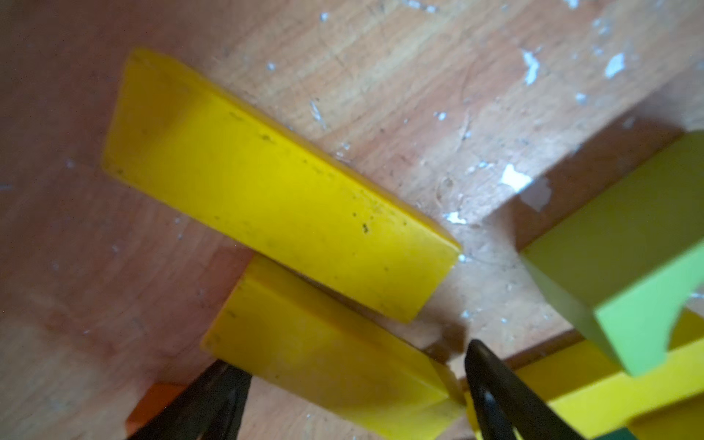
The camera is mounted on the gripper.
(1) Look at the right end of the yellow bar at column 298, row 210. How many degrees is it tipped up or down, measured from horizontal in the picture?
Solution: down by 28°
